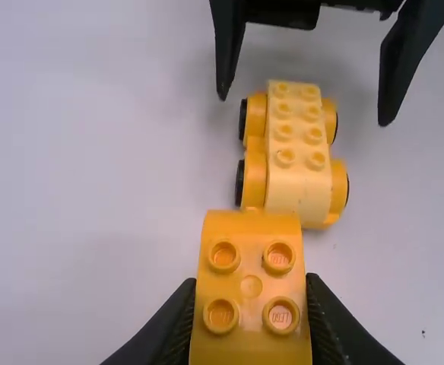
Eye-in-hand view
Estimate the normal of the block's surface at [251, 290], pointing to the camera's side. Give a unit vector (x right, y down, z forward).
x=-0.07, y=-0.55, z=-0.83

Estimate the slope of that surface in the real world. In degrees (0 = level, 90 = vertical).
6°

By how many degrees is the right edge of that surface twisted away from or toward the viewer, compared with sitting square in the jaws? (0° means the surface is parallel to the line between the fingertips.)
1° away from the viewer

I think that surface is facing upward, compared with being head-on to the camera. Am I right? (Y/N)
Y

